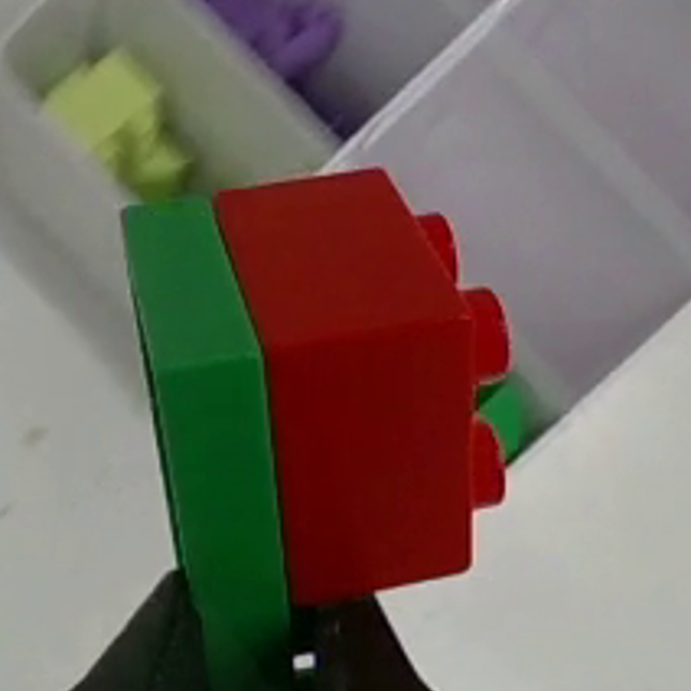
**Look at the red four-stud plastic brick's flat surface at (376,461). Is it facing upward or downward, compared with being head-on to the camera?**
Down

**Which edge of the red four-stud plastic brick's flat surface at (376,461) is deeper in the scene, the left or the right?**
Right

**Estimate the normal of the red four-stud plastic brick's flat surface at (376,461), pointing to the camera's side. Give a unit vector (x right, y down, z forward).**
(0.27, 0.49, -0.83)

